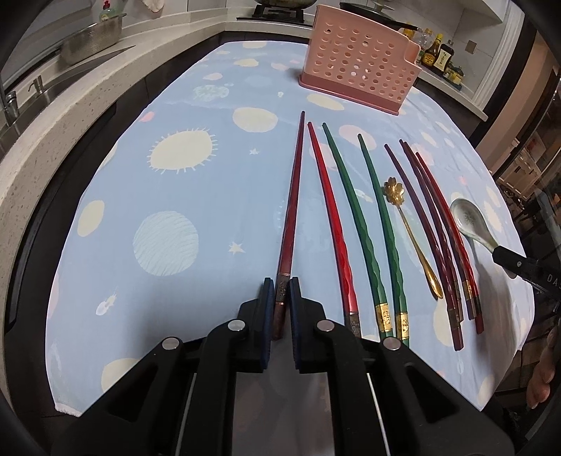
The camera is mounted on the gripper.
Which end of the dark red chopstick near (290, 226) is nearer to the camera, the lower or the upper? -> The lower end
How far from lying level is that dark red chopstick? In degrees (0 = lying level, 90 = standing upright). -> 1 degree
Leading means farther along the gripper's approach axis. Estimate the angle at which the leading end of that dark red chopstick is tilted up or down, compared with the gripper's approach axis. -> 43 degrees up
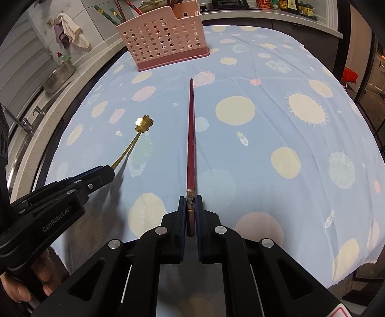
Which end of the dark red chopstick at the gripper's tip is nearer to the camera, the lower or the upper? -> The lower end
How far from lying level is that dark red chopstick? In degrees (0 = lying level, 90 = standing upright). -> 4 degrees
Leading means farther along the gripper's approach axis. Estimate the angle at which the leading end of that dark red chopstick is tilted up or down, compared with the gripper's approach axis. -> 43 degrees up
